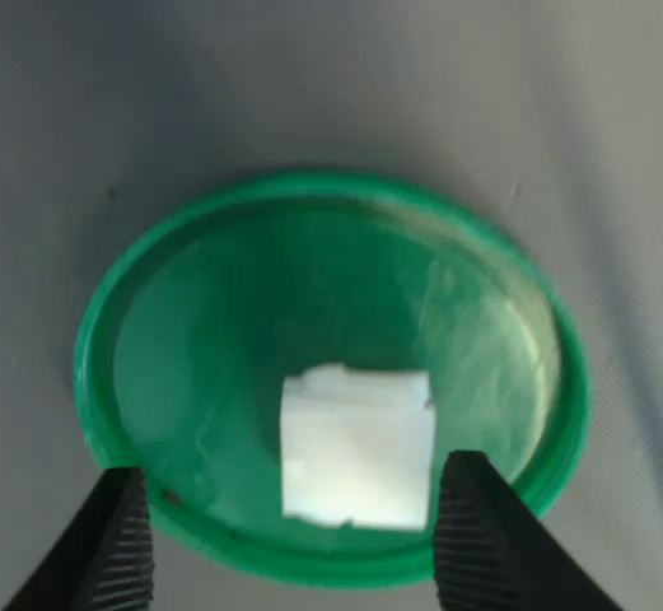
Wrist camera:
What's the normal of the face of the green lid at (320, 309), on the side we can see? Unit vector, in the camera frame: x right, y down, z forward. (-0.05, 0.50, -0.86)
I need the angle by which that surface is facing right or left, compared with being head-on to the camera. Left by 4°.
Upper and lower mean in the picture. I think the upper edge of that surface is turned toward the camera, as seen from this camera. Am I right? Yes.
